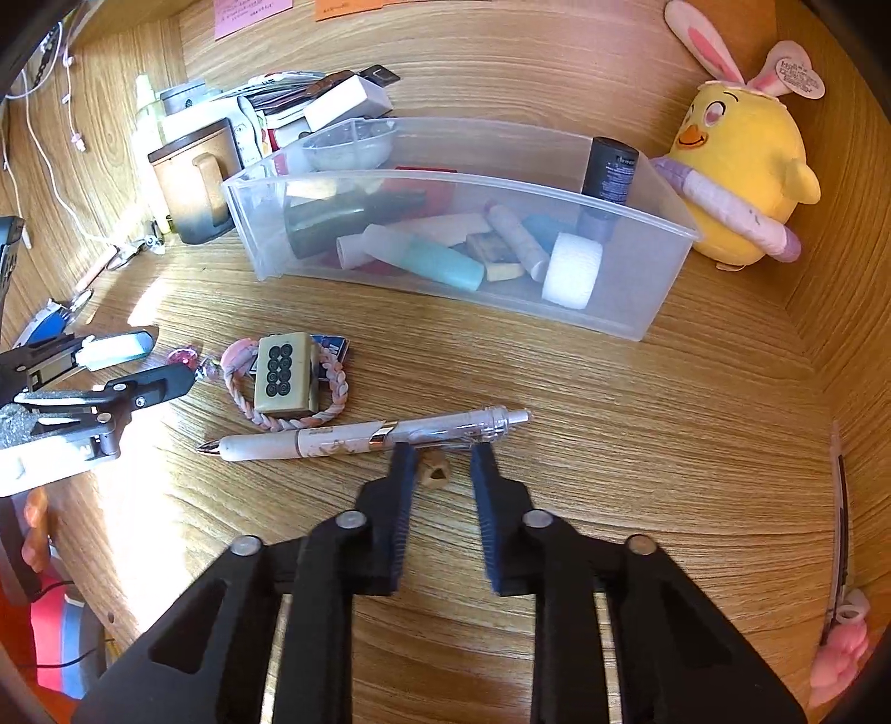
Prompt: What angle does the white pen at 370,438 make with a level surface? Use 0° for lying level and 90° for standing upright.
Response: 0 degrees.

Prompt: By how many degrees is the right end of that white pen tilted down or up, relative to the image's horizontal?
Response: Up by 6 degrees.

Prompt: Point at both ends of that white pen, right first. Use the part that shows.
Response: 531,417 and 210,449

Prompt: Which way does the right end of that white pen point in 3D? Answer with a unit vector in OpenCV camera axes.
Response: [0.99, -0.12, 0.07]

